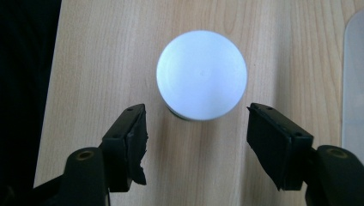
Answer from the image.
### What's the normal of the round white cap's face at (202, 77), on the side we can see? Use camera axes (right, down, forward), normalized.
(0.02, -0.09, -1.00)

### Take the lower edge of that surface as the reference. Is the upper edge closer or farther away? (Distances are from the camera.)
Farther away

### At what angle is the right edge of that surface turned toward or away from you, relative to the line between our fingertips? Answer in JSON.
{"direction": "away", "degrees": 1}

